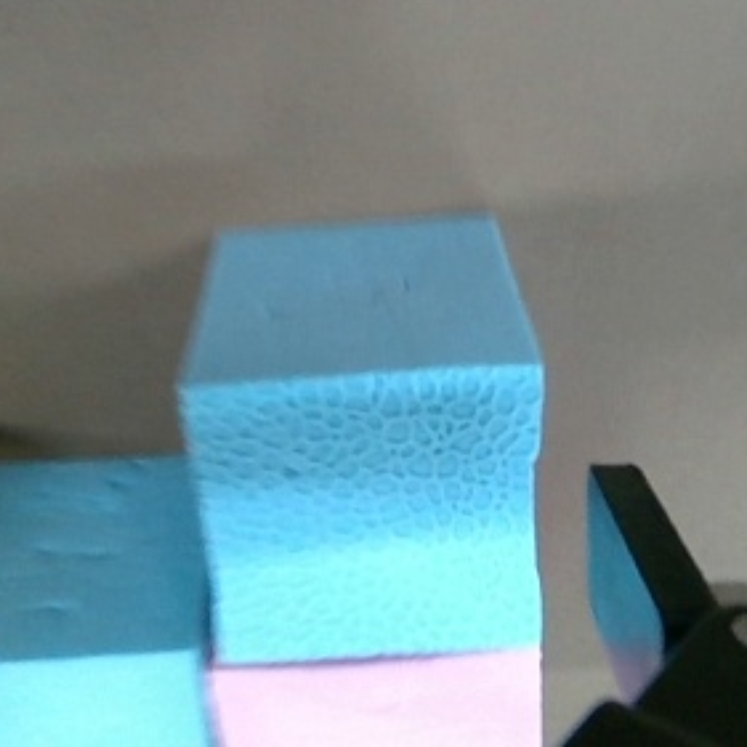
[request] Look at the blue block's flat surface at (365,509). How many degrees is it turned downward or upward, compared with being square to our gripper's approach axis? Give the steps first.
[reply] Normal (right, down, forward): [0.03, 0.55, -0.83]
Fingers: [-0.03, -0.36, 0.93]
Result: 13 deg down
